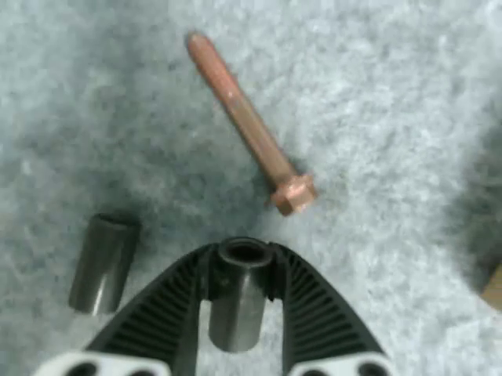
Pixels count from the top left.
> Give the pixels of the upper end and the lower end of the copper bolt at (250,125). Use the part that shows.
(190,33) and (304,208)
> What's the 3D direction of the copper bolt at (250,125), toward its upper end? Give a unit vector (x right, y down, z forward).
(-0.53, -0.84, 0.10)
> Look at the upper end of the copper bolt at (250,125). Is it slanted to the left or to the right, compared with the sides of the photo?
Left.
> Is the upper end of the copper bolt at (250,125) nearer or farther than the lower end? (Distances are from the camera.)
Farther.
